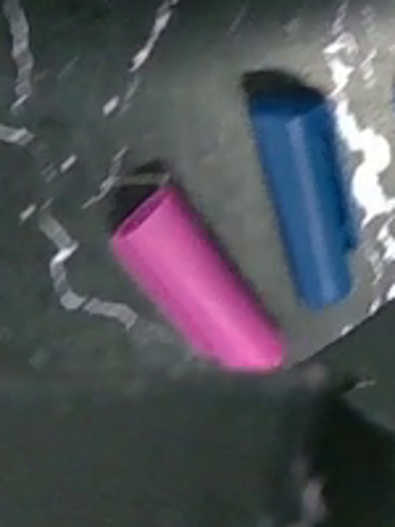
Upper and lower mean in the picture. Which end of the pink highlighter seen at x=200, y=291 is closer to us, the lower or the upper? The upper end.
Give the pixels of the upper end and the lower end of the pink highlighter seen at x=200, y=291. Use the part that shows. x=128, y=210 and x=272, y=372
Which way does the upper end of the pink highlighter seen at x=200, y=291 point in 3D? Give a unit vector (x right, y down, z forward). x=-0.56, y=-0.68, z=-0.47
